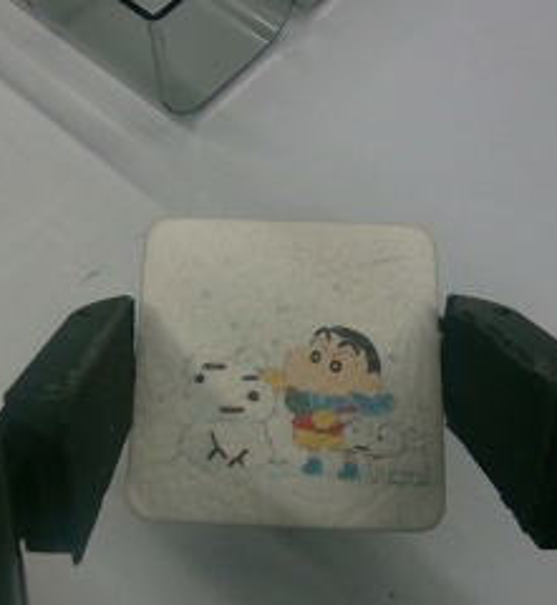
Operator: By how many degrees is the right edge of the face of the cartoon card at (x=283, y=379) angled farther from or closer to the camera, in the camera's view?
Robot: 2° farther
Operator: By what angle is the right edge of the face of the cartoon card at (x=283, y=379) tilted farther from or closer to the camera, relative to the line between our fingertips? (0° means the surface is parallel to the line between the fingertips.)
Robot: 3° closer
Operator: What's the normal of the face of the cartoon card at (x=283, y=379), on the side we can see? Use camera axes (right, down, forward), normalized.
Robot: (0.02, -0.27, -0.96)
